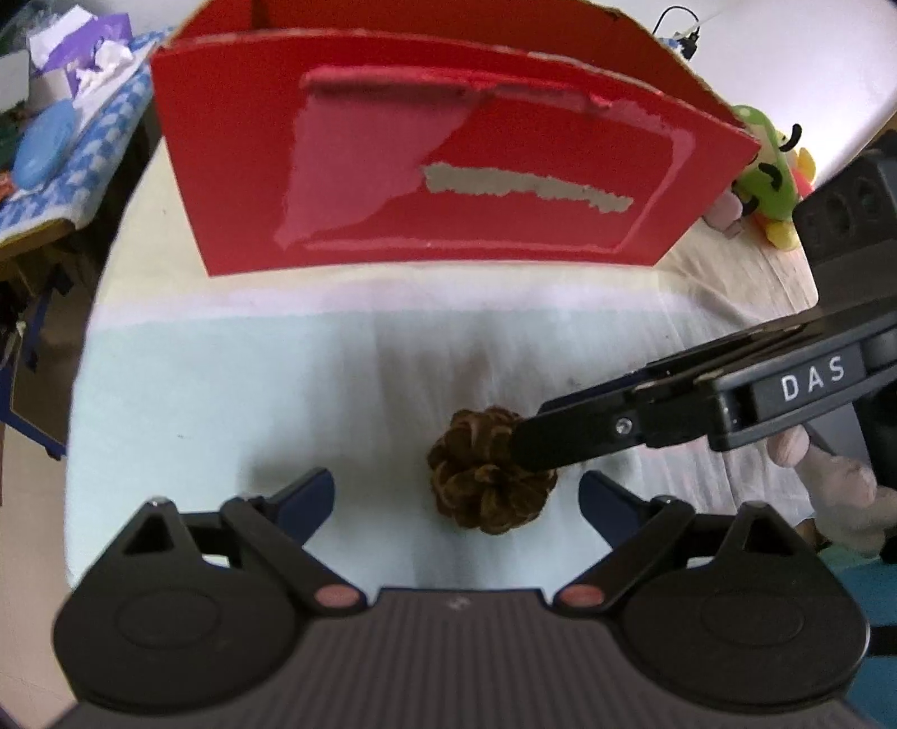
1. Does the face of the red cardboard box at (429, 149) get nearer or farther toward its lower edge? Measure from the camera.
farther
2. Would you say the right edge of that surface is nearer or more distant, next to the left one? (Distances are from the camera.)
more distant
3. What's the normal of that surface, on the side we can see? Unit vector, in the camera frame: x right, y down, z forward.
(0.19, 0.90, -0.39)
